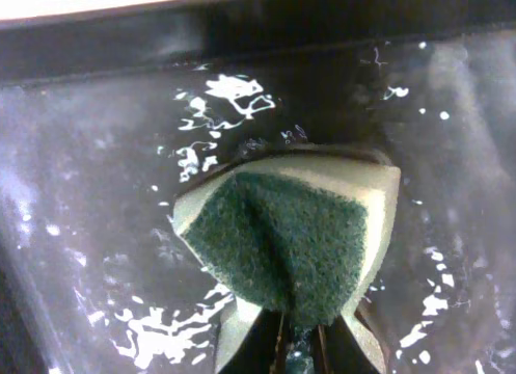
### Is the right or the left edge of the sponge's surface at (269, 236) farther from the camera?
the left edge

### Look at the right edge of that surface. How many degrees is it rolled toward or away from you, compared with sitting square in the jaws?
toward me by 15°

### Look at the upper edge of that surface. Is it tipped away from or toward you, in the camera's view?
toward me

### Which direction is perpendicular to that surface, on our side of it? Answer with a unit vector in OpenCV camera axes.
(-0.37, 0.10, -0.92)

